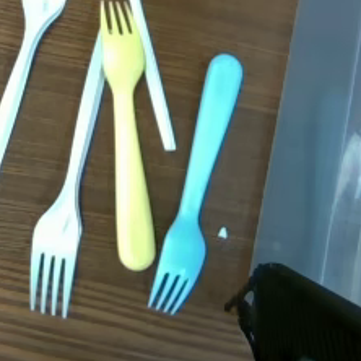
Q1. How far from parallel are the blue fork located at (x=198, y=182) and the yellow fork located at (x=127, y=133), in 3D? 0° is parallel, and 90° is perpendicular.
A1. 19°

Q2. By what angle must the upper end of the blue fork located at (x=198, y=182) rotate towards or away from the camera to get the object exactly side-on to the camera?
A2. Turn it 8° towards the camera

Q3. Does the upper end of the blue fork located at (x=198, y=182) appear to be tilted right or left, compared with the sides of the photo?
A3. Right

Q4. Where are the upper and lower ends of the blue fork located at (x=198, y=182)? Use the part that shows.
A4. (x=227, y=54) and (x=167, y=313)

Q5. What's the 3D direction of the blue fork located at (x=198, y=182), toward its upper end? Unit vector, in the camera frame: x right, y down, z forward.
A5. x=0.24, y=-0.96, z=0.12

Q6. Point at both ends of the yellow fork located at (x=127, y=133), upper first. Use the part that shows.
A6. (x=117, y=0) and (x=136, y=270)

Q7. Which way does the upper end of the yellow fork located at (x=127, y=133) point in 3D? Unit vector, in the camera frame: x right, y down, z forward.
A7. x=-0.06, y=-1.00, z=-0.03

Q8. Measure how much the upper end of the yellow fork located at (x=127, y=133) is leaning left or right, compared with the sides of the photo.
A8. 4° left

